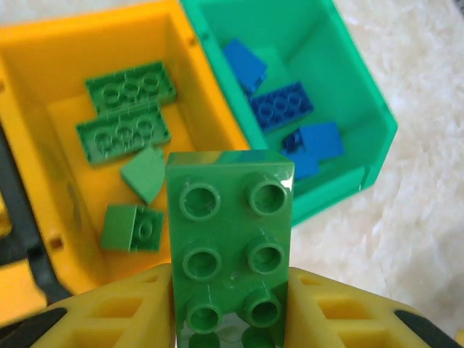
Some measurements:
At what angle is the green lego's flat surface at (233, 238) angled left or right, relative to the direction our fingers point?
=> right by 6 degrees
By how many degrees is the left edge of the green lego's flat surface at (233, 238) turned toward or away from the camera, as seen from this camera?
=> toward the camera by 7 degrees
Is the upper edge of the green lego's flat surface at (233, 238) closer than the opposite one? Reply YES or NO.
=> YES
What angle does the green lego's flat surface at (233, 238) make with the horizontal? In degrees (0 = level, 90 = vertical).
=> 26 degrees
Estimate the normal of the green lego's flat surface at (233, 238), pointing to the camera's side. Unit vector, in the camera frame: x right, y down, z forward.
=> x=0.11, y=0.22, z=-0.97
